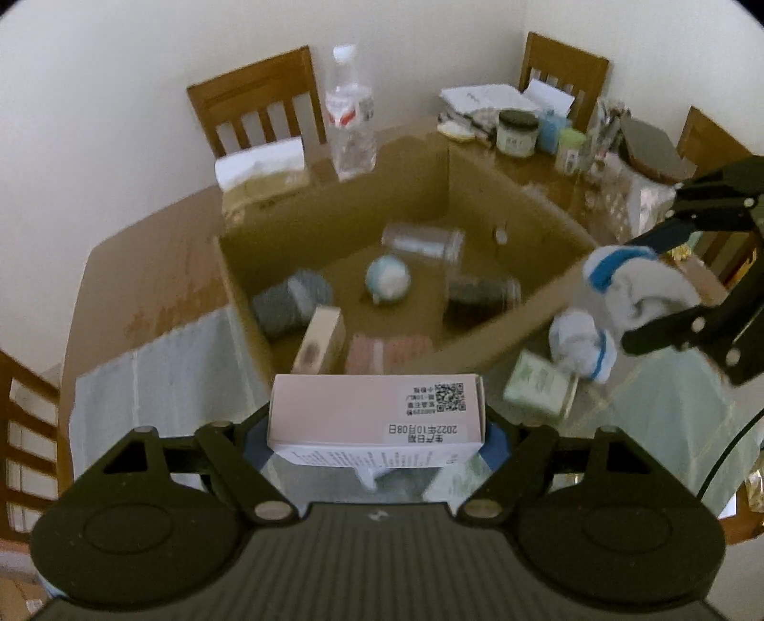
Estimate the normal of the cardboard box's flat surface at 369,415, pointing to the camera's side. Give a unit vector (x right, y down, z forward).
(-0.03, -0.53, -0.85)

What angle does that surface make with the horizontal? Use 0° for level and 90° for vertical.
6 degrees

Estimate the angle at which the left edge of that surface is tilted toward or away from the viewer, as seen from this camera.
4 degrees away

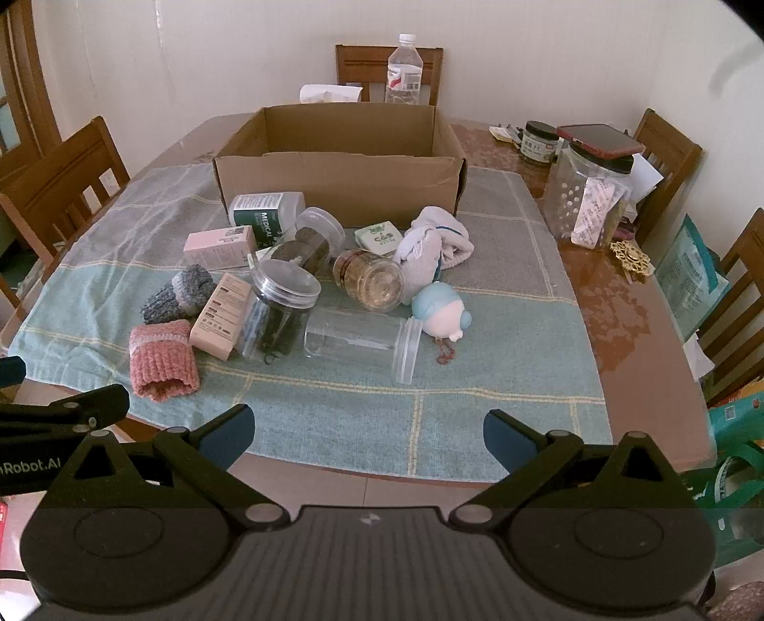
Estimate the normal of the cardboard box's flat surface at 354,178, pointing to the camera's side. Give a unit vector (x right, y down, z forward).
(-0.02, 0.77, -0.64)

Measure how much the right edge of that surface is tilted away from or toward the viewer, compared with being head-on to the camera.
5 degrees toward

